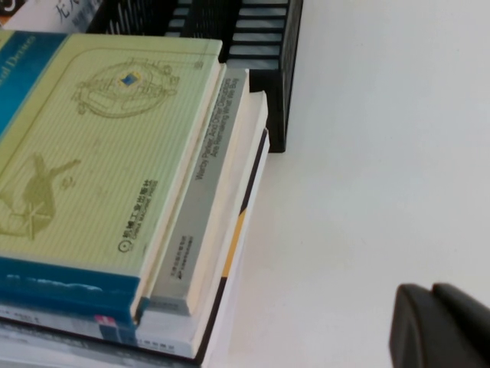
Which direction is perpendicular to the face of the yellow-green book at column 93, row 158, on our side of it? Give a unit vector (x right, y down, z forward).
x=-0.08, y=-0.60, z=-0.80
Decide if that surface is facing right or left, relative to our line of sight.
Left.
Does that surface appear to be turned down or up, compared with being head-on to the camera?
Up.
